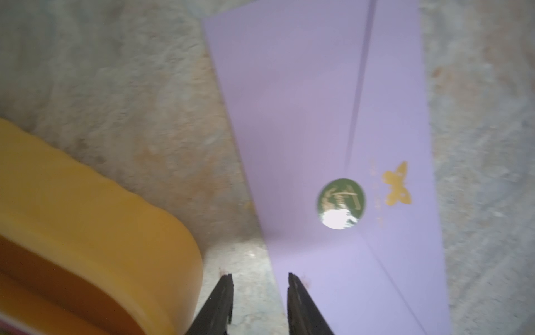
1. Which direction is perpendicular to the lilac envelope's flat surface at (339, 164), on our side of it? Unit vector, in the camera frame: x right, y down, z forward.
(0.03, 0.18, -0.98)
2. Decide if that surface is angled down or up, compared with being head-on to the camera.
down
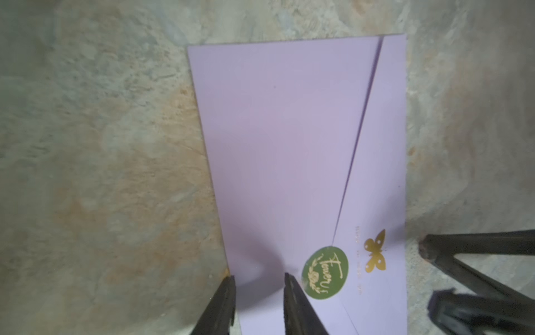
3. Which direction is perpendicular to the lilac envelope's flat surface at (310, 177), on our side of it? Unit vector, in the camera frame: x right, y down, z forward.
(0.26, 0.13, -0.95)
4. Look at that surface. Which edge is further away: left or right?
right
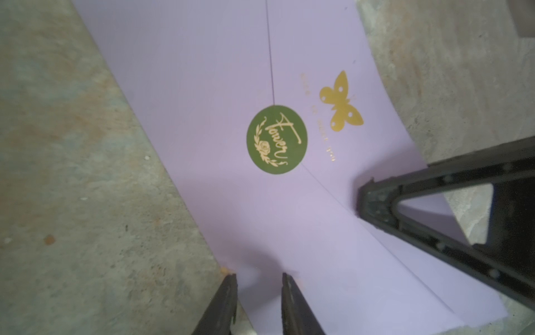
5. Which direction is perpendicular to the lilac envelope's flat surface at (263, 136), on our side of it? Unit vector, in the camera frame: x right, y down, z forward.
(0.28, 0.01, -0.96)
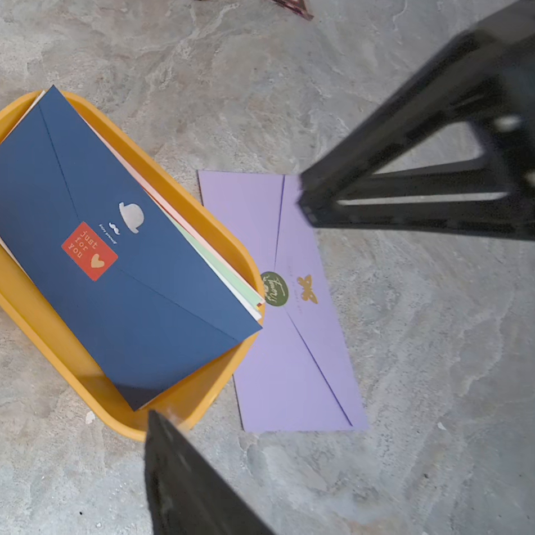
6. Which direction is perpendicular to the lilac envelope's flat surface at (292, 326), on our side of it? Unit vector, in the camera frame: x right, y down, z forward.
(0.60, -0.22, -0.77)
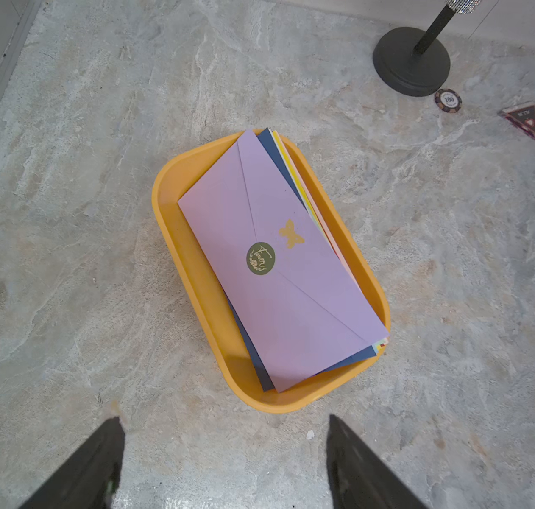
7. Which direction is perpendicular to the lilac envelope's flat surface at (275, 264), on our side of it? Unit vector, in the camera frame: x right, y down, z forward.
(-0.32, -0.04, -0.95)
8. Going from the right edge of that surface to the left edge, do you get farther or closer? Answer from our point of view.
farther
